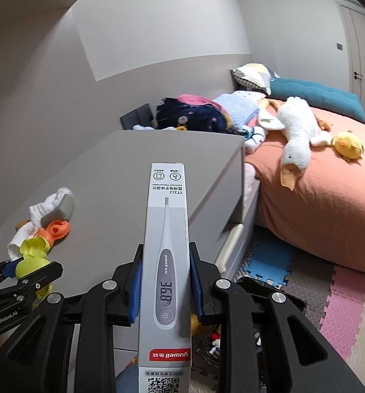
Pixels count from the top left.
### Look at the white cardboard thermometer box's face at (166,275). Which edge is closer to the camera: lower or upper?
lower

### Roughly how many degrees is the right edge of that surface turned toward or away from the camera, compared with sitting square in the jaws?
1 deg away

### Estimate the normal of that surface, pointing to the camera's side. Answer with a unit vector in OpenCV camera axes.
x=0.08, y=-0.64, z=-0.77

